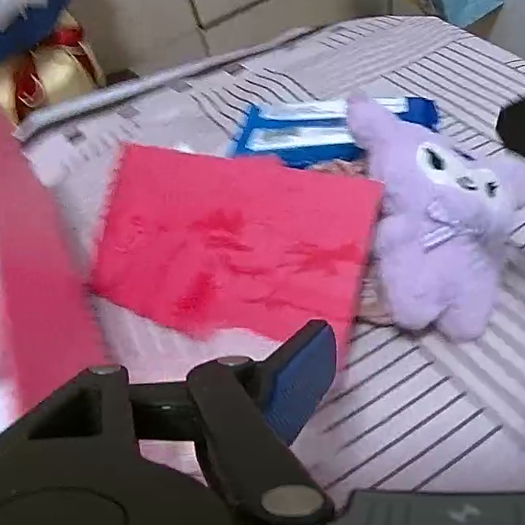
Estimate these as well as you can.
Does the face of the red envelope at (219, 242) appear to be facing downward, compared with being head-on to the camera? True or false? False.
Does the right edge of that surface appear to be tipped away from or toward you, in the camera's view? Toward me.
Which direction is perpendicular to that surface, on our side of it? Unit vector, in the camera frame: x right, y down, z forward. (-0.59, -0.12, -0.80)
